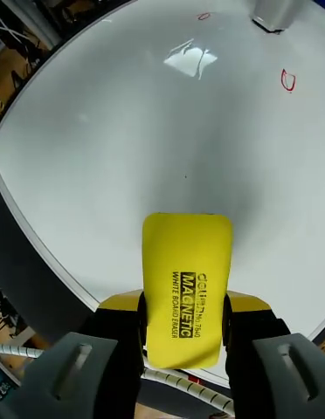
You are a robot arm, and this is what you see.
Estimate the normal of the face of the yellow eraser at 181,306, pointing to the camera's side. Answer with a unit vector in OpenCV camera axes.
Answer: [-0.09, -0.01, -1.00]
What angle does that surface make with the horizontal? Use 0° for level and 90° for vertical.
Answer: 3°
